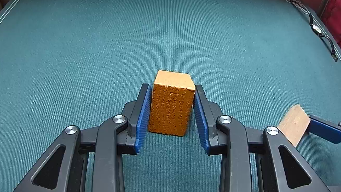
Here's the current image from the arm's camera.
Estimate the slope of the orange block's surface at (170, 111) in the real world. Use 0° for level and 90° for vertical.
48 deg
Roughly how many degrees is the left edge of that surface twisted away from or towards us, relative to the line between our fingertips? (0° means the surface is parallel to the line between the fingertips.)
away from us by 2 deg
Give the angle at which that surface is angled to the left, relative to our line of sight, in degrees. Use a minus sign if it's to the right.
1
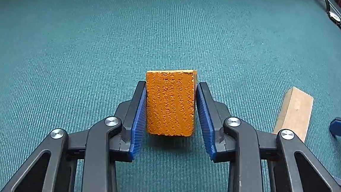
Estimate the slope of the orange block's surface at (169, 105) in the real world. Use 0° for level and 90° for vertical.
40 deg
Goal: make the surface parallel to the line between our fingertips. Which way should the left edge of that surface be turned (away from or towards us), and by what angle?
turn it towards us by 9 deg
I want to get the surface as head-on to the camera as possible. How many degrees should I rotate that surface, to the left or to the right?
turn it to the right by 9 deg
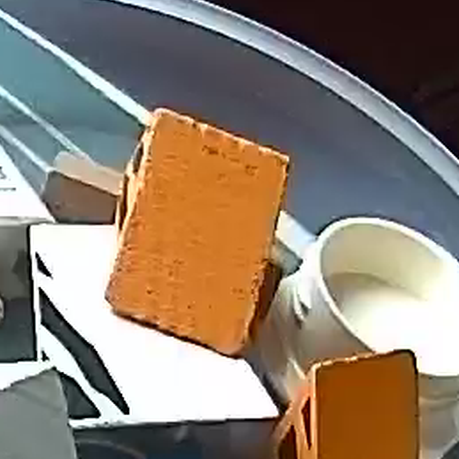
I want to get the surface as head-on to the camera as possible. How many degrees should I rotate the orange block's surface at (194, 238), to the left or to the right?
turn it to the left by 15 deg
